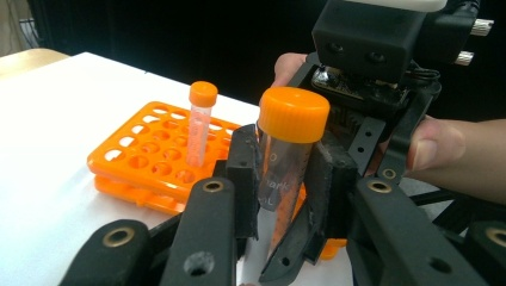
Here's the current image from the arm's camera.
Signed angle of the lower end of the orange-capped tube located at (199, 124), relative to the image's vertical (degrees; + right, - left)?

-7

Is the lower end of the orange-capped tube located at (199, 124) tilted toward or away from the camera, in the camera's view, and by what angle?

Away from the camera by 42 degrees.

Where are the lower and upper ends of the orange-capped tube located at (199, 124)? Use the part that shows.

(194, 166) and (204, 81)

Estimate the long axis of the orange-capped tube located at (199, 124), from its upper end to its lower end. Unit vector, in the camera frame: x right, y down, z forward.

(-0.23, 0.70, 0.67)

